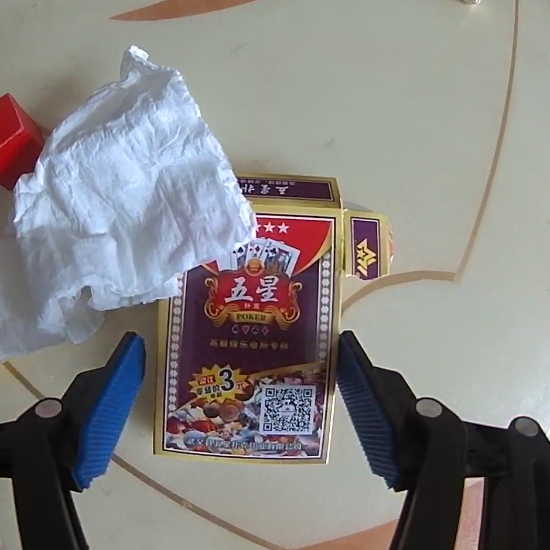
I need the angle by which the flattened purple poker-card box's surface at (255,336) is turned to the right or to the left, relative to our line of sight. 0 deg
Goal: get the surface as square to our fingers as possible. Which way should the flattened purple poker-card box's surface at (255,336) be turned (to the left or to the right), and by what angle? turn it right by 4 deg
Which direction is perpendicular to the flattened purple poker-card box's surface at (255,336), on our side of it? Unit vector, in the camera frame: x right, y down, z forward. x=0.05, y=-0.07, z=-1.00
